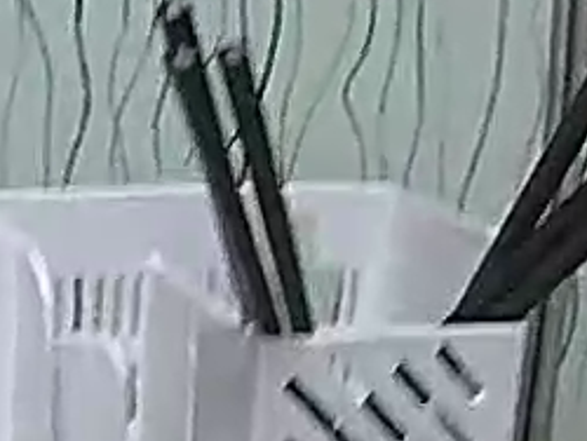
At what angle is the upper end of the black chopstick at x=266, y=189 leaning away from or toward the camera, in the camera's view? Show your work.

Ends: upper x=228, y=43; lower x=302, y=335
Axis, lower to upper (right, down, forward): [-0.16, -0.73, -0.66]
Result: 40° toward the camera

